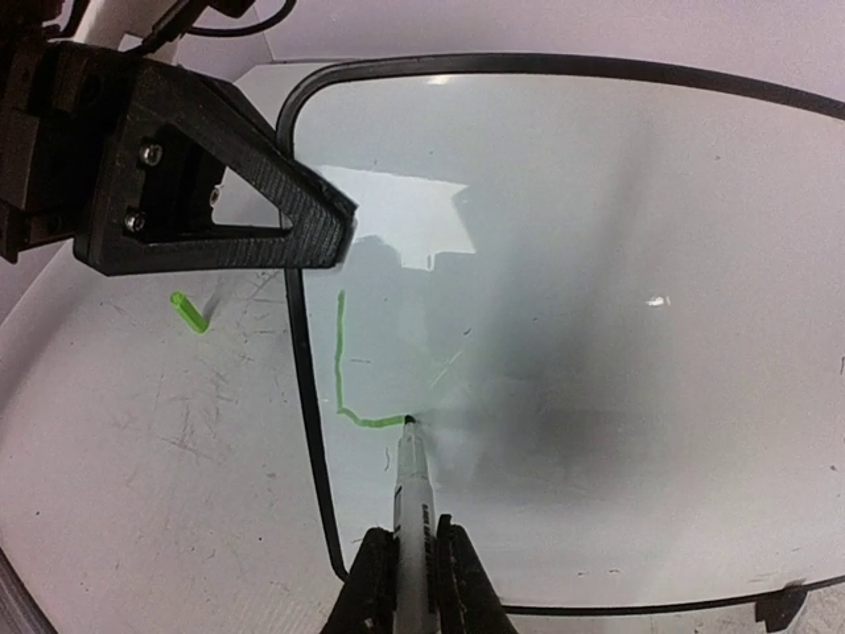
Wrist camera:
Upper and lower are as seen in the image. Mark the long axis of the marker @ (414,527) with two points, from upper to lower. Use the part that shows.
(412,421) and (416,633)
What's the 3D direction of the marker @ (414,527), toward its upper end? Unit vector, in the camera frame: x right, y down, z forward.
(-0.03, -0.21, 0.98)
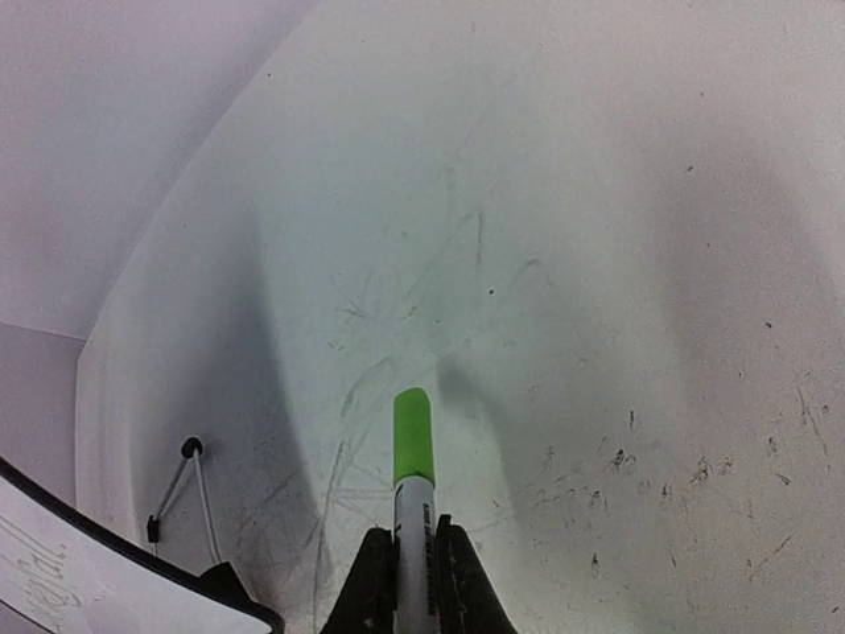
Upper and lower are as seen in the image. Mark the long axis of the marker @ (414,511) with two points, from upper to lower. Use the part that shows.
(413,388) and (416,633)
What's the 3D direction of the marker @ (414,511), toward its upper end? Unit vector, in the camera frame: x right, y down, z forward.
(-0.03, -0.37, 0.93)
